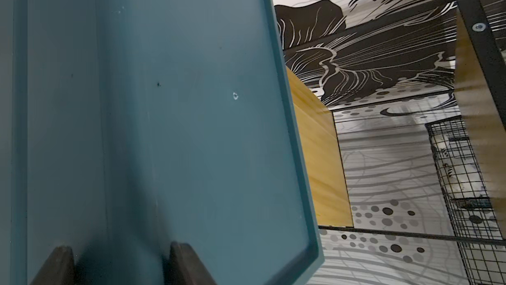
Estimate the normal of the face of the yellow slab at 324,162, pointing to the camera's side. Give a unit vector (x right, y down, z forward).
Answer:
x=0.91, y=-0.16, z=-0.37
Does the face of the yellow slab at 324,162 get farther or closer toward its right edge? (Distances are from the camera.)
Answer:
farther
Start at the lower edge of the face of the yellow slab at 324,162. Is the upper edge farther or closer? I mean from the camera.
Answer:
farther
